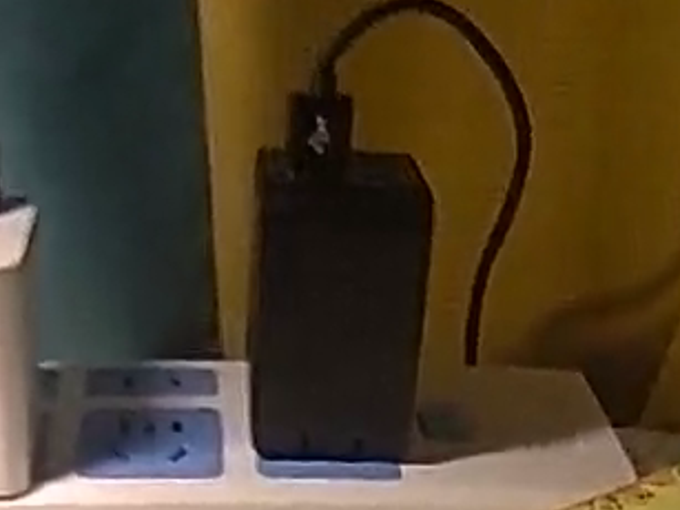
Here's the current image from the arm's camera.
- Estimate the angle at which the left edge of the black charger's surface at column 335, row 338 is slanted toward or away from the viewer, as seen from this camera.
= 2° away
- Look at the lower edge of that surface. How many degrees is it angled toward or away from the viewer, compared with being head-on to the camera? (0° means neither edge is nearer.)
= 24° away
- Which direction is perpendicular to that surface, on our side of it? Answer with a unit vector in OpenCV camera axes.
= (-0.04, 0.35, -0.93)
